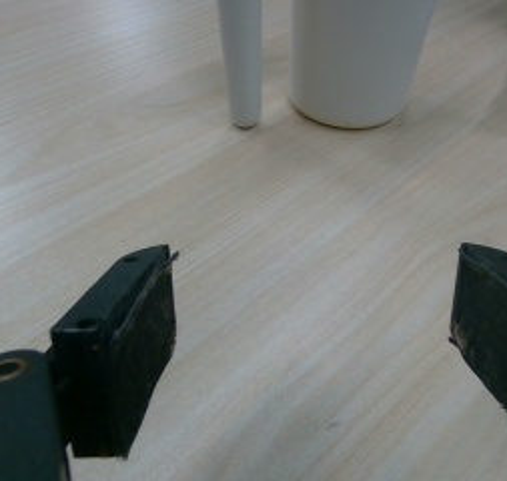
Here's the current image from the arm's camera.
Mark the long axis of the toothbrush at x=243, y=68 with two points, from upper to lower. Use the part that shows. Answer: x=241, y=0 and x=246, y=129
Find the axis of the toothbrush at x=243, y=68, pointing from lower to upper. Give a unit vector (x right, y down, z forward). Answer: (-0.02, -0.60, -0.80)
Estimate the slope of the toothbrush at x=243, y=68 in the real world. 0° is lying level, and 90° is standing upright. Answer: 84°
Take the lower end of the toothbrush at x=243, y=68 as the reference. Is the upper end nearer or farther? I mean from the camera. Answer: nearer
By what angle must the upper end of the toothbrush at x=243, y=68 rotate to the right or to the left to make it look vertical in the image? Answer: turn it to the right by 2°
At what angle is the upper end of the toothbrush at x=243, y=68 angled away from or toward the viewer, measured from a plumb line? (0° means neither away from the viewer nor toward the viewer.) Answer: toward the viewer by 6°
